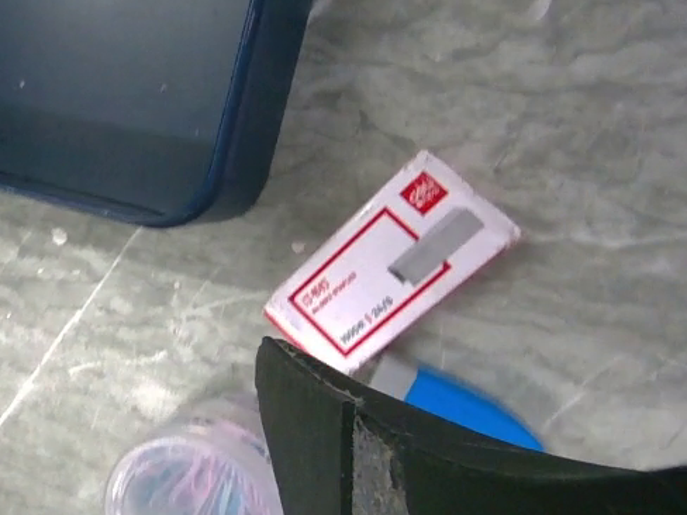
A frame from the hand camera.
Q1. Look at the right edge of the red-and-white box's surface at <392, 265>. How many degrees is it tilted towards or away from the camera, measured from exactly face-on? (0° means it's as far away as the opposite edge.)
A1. 1° towards the camera

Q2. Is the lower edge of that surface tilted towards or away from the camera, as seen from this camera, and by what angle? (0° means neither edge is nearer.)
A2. 4° away from the camera

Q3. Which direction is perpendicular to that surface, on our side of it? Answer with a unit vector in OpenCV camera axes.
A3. x=-0.09, y=0.06, z=-0.99

